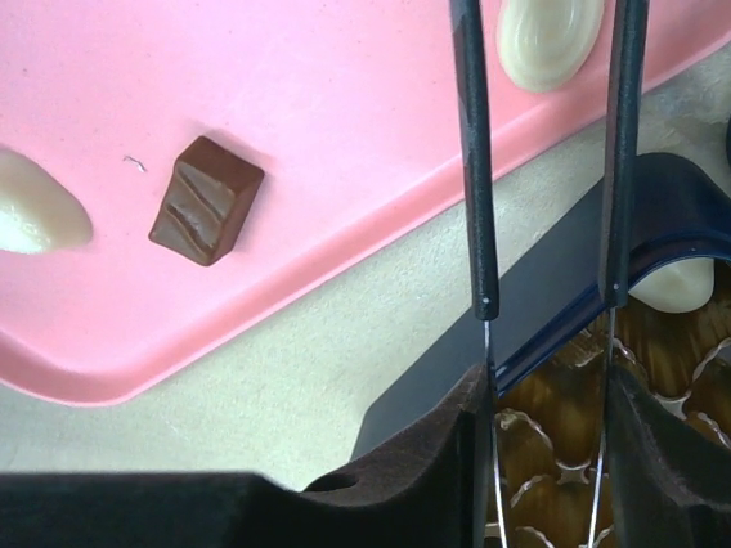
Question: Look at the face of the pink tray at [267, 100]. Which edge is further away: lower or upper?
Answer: lower

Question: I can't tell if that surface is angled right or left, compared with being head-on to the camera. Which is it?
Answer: left

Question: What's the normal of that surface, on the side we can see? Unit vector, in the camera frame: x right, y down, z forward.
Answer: x=-0.24, y=0.54, z=-0.81

